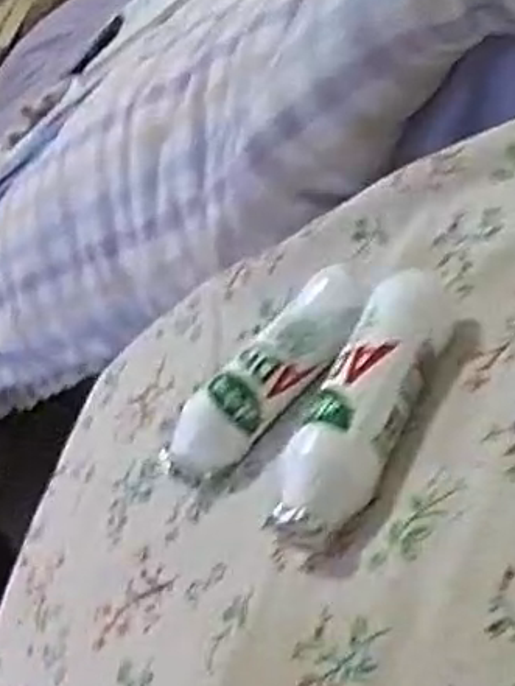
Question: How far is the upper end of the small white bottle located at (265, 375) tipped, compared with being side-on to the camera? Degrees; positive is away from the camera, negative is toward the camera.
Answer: -10

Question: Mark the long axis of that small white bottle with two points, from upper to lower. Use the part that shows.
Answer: (358, 280) and (176, 475)

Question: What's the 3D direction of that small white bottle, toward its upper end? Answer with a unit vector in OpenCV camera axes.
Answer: (0.70, -0.70, -0.16)

